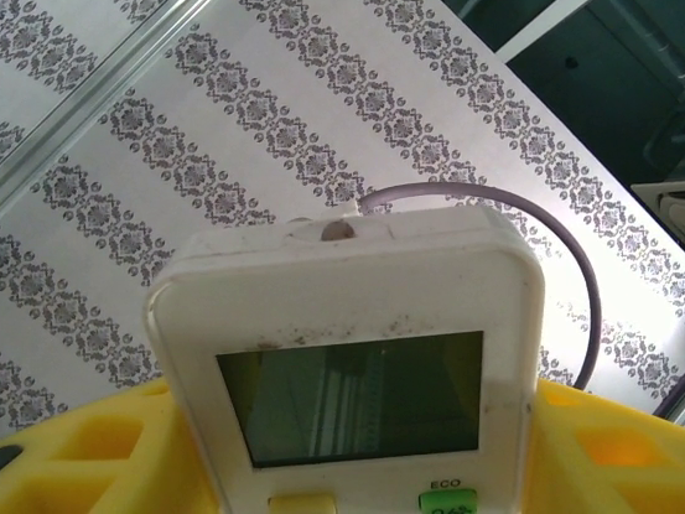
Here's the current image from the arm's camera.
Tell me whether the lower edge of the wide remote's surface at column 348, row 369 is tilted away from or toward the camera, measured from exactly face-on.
away from the camera
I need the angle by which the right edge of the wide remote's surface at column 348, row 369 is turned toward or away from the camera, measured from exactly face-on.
0°
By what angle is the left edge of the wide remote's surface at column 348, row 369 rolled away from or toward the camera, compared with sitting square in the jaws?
1° toward the camera
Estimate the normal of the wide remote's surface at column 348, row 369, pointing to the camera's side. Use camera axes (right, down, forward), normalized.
(-0.02, 0.50, -0.87)
